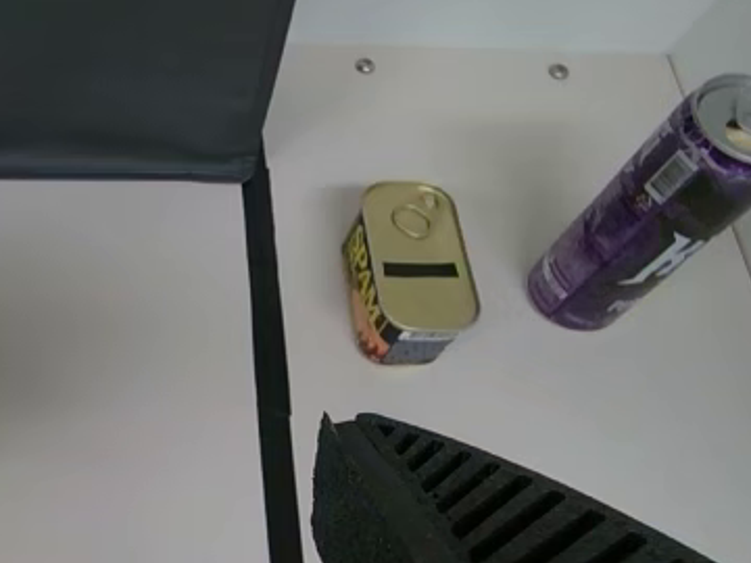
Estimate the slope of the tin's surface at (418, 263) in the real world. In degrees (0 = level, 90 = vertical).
3°
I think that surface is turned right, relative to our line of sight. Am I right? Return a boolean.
True
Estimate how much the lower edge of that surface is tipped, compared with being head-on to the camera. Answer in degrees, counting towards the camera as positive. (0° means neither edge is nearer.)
36
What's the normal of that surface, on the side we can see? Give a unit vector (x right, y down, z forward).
x=0.25, y=-0.55, z=-0.80
